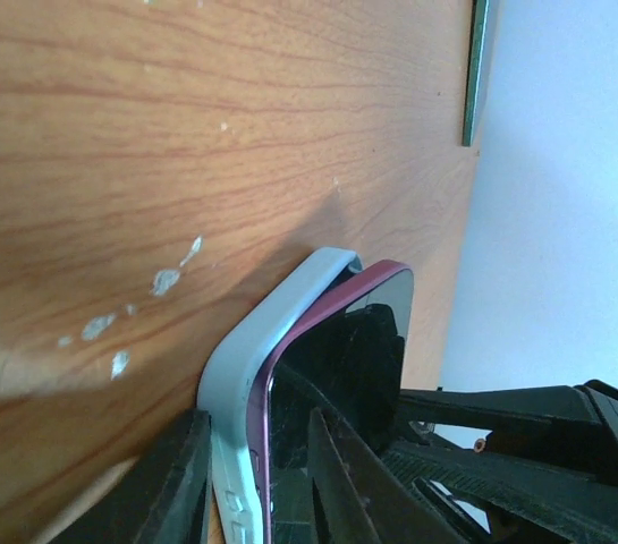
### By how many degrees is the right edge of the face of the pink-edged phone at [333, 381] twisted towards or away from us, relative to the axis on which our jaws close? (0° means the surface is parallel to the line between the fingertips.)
49° away from us

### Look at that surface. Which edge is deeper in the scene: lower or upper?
the lower edge

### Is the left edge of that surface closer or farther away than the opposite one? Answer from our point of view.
closer

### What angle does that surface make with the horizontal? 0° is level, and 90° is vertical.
12°

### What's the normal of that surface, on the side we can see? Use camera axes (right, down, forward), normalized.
[0.81, 0.17, -0.55]

